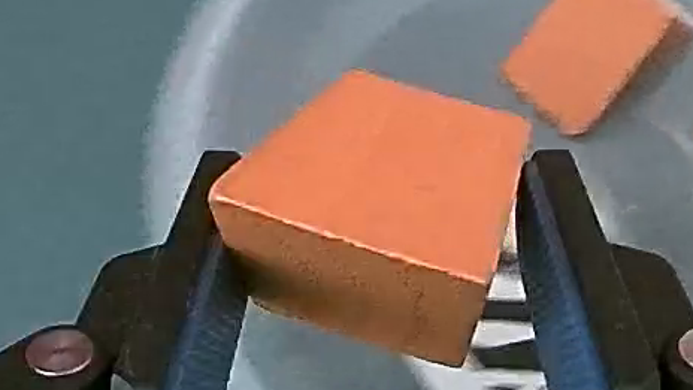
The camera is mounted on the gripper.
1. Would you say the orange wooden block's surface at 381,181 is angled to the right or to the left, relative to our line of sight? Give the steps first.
Normal (right, down, forward): (0.16, -0.80, -0.58)
Result: right
